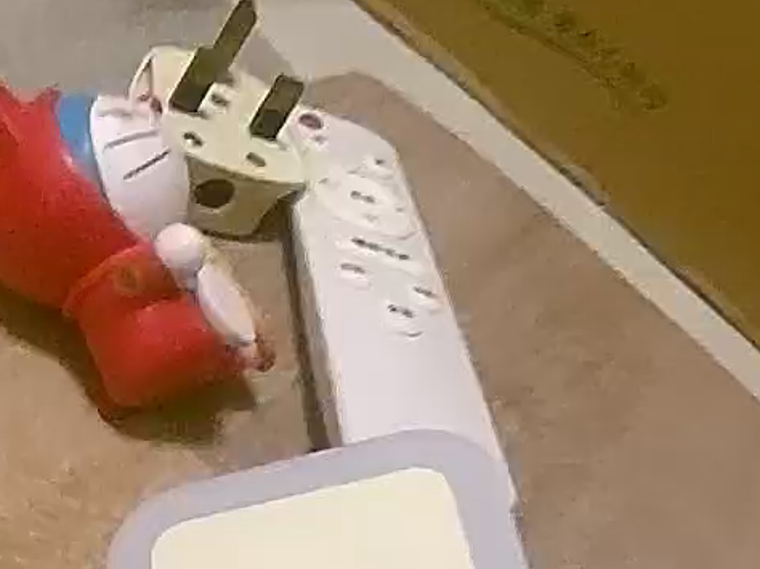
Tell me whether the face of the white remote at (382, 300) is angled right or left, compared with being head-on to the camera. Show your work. Normal (right, down, forward): [0.46, -0.74, -0.50]
Result: right
